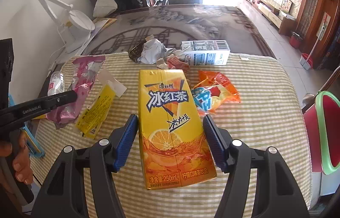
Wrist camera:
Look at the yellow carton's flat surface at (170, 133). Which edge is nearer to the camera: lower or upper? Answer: the lower edge
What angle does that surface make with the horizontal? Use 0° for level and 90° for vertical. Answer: 13°
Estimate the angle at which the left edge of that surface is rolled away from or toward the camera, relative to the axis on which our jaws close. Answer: toward the camera by 6°
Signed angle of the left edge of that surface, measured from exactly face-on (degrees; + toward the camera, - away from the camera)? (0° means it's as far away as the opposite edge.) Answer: 7
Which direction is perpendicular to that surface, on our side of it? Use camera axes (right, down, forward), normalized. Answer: [0.11, -0.49, -0.86]
